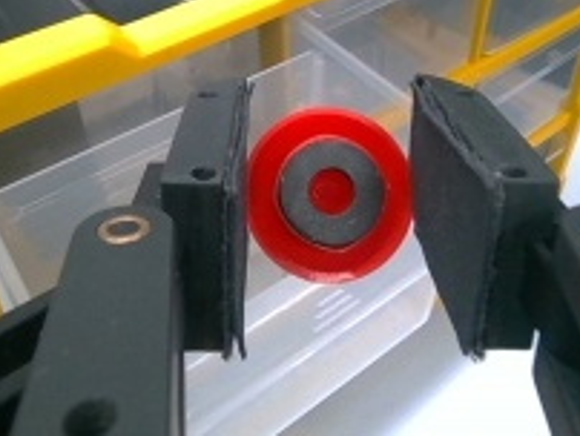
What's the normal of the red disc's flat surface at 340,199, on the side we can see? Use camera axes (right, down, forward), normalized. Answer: [0.05, 0.13, -0.99]
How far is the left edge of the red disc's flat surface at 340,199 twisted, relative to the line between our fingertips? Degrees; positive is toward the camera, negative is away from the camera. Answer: 0
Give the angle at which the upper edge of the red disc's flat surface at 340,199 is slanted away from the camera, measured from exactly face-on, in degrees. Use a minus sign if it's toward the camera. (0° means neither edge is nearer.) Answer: -6
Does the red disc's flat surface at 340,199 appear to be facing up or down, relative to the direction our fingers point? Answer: Up
